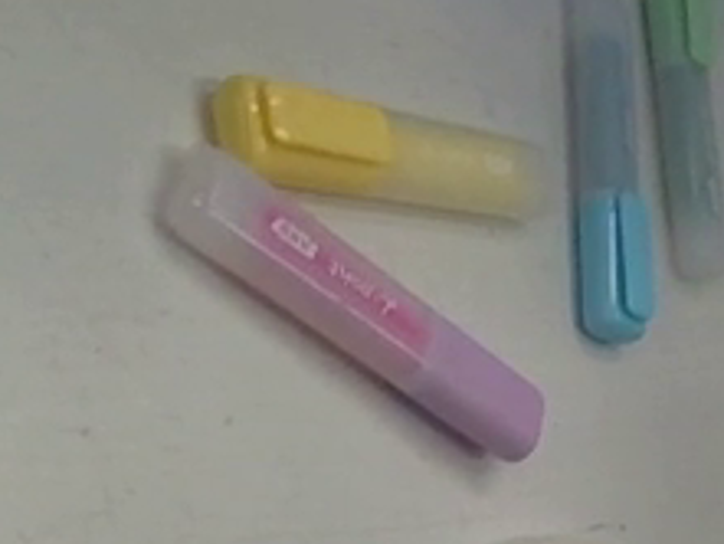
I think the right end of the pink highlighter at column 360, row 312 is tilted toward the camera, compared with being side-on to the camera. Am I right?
no
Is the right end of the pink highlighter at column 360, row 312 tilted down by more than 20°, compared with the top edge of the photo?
yes
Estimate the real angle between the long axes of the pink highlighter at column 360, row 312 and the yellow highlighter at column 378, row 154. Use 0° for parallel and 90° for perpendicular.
33°
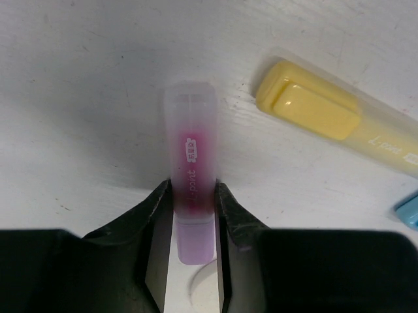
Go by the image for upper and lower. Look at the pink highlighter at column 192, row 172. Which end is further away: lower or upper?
lower
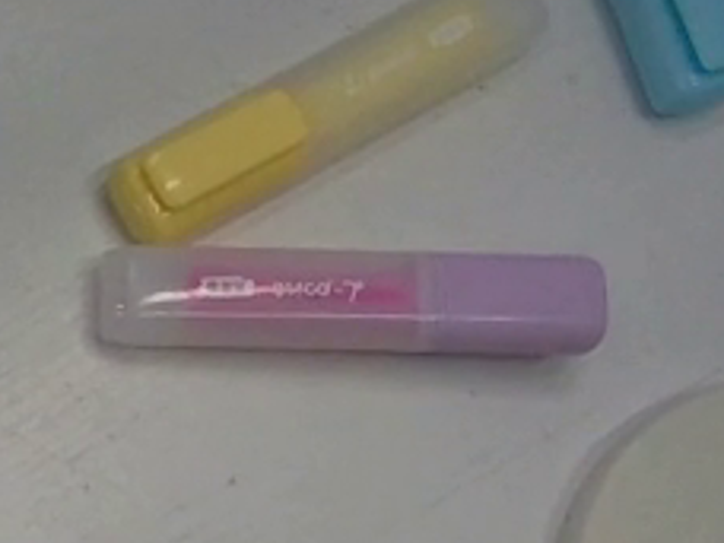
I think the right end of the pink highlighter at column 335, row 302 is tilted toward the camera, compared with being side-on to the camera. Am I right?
no
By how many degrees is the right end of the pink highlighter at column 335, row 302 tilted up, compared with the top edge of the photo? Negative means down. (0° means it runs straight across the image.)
-1
